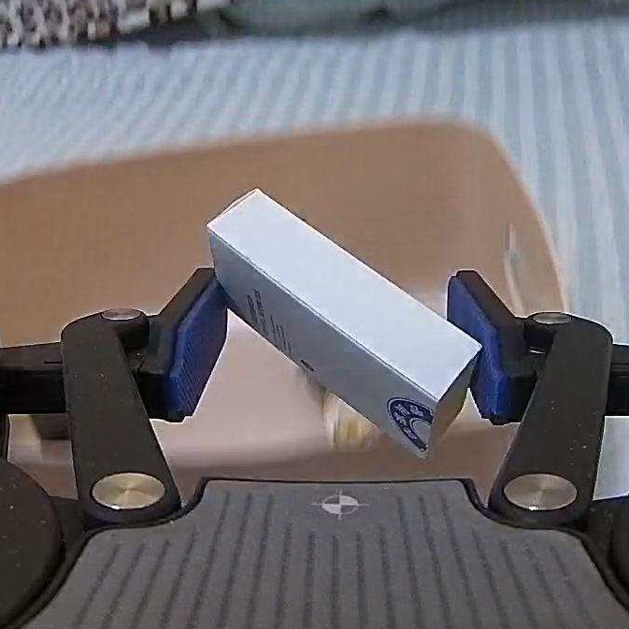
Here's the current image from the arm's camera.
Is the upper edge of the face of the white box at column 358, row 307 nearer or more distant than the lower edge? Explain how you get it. Normal (right, down, forward): (-0.07, -0.51, -0.86)
Result: More distant
